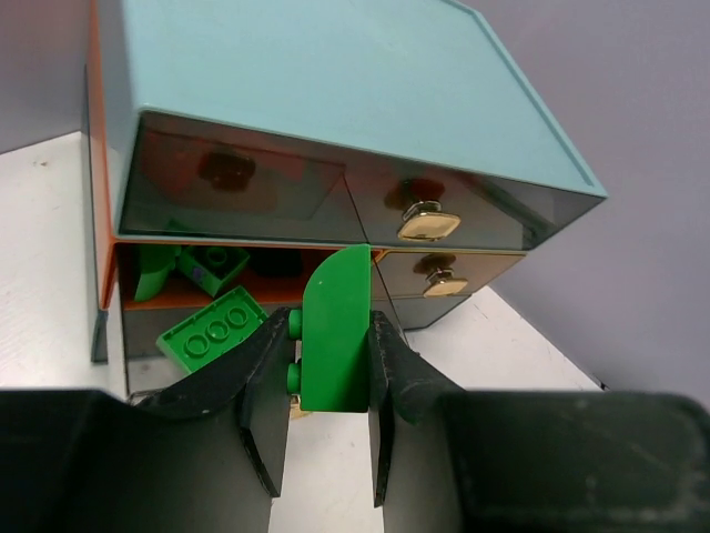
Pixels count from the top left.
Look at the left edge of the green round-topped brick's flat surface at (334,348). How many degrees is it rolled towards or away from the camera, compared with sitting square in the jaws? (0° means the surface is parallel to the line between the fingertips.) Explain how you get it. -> Normal (right, down, forward): [0.03, -0.17, -0.99]
Line between the fingertips: [1.00, 0.00, 0.01]
Result: 1 degree towards the camera.
